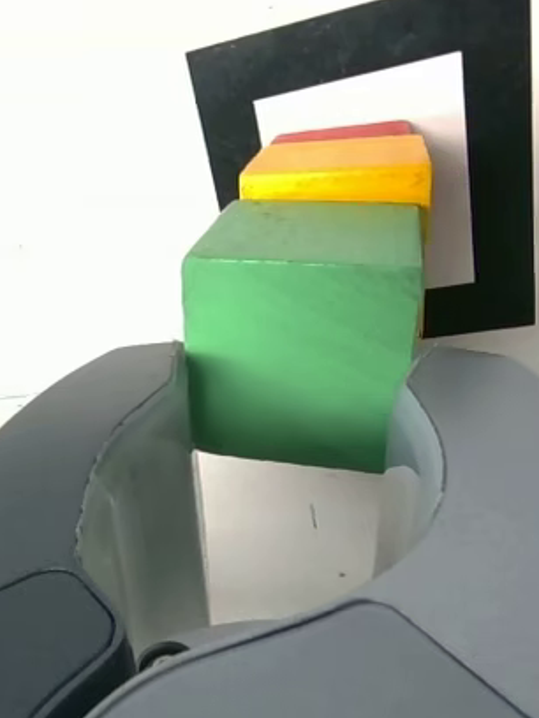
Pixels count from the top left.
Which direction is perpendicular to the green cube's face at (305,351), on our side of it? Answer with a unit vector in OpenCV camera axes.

[-0.19, 0.28, -0.94]

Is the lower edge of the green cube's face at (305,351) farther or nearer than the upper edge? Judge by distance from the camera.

farther

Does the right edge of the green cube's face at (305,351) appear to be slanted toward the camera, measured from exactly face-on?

yep

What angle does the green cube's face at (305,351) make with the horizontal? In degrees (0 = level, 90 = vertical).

10°

